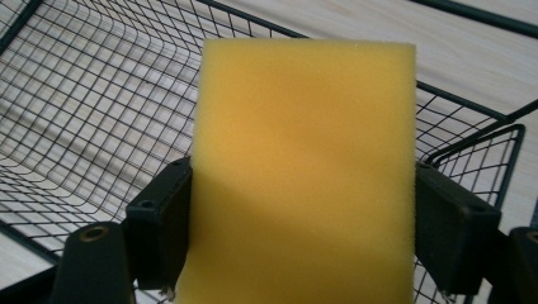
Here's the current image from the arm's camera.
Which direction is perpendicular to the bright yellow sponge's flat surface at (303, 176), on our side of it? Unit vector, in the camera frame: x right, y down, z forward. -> x=-0.06, y=-0.05, z=-1.00
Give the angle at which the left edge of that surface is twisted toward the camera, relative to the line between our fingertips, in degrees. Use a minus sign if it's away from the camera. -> -4
